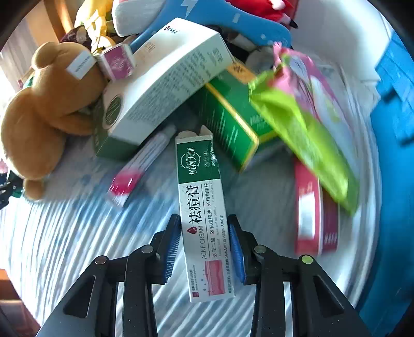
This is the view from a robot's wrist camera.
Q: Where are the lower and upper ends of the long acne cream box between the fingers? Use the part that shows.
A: [214, 301] and [193, 126]
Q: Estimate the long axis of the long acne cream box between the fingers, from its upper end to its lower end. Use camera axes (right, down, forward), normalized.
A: x=0.12, y=0.92, z=-0.36
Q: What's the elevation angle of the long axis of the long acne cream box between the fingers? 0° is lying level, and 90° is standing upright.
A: 1 deg
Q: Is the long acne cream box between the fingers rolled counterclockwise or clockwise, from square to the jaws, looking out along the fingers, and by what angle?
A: CCW by 8 deg
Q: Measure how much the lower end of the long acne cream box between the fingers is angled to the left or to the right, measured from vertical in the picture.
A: Right by 7 deg
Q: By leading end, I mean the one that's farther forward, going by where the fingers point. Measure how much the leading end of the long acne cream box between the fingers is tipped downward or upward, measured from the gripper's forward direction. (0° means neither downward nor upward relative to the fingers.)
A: Up by 57 deg
